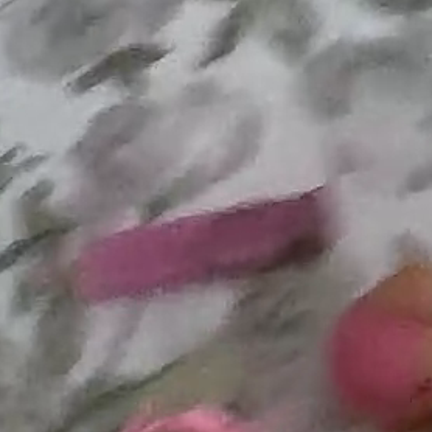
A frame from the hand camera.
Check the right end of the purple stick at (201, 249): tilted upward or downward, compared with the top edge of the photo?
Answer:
upward
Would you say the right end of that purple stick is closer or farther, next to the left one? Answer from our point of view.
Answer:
closer
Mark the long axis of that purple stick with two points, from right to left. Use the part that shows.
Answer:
(332, 222) and (71, 278)
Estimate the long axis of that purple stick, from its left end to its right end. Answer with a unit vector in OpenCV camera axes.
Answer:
x=0.93, y=-0.19, z=-0.30
